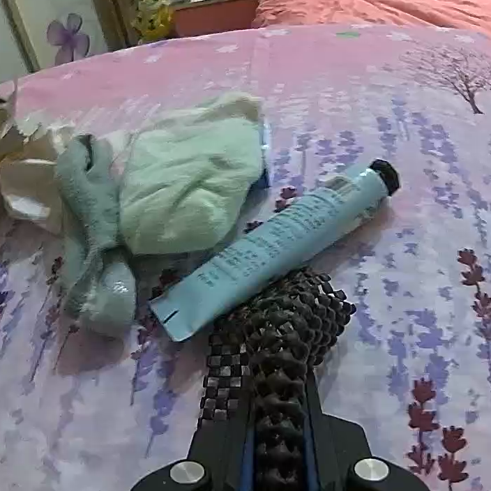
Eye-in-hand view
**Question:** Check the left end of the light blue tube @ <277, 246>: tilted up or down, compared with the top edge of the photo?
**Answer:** down

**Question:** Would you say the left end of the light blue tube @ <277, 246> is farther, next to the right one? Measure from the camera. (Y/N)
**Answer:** N

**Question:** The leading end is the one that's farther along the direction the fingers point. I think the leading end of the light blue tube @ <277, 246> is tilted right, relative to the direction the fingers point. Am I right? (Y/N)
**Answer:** Y

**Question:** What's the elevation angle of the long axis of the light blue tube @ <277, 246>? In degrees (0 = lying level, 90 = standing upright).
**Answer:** 2 deg

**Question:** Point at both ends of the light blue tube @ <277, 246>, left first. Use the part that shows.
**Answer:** <163, 326> and <393, 168>

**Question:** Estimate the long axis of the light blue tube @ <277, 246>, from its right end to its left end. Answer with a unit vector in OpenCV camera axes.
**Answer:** (-0.80, 0.54, -0.28)

